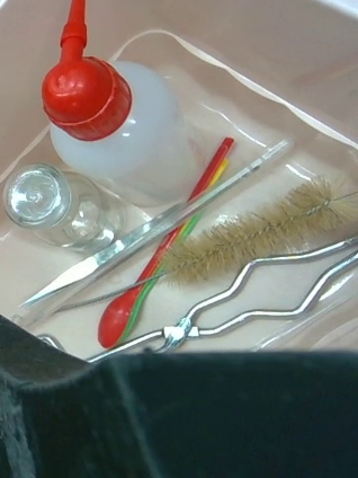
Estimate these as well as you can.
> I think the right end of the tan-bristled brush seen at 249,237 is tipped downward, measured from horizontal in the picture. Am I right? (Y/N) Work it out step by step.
Ends: right 357,191; left 161,275
Result: N
